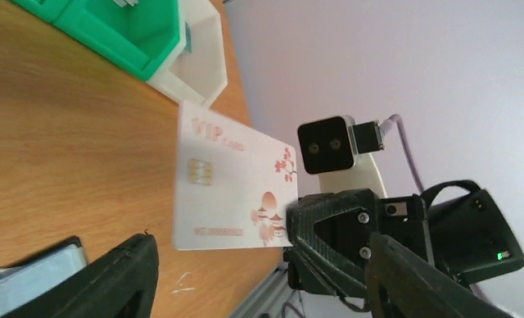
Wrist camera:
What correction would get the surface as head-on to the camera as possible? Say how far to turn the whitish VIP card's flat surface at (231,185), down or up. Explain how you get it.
Normal (right, down, forward): [0.83, -0.12, -0.54]
Result: Turn it down by 6°
